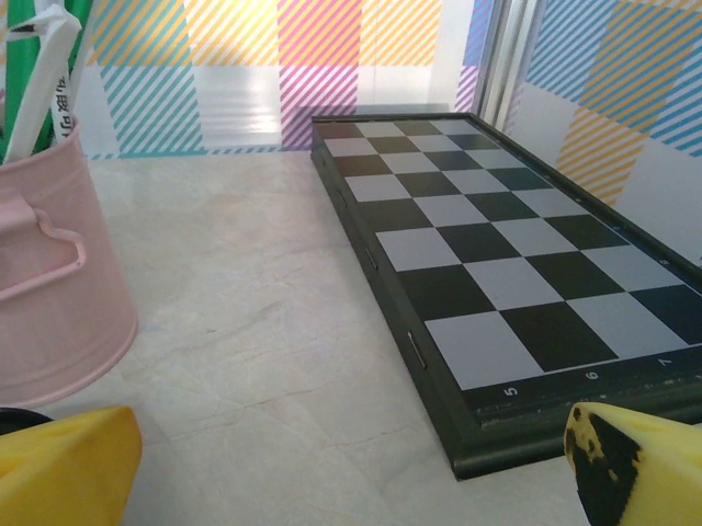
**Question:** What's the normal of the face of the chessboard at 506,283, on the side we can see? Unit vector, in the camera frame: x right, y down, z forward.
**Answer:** [0.06, -0.80, -0.59]

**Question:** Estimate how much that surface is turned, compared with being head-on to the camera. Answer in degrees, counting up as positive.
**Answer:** 54

